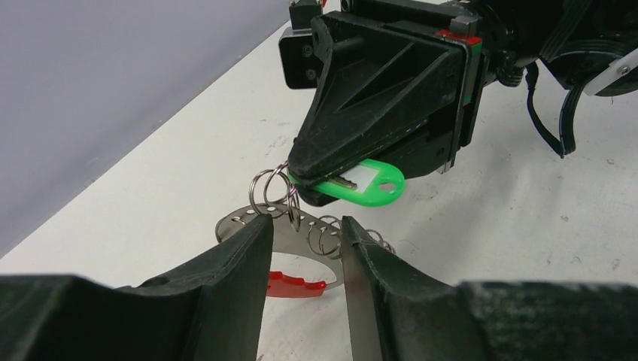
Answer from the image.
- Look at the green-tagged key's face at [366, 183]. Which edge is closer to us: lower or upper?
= lower
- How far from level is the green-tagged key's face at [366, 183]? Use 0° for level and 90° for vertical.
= 4°
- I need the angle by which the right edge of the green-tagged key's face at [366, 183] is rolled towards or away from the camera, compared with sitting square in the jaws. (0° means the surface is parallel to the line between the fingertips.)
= 11° towards
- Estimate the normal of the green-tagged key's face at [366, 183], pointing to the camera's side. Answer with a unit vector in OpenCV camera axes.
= x=-0.20, y=-0.68, z=-0.70
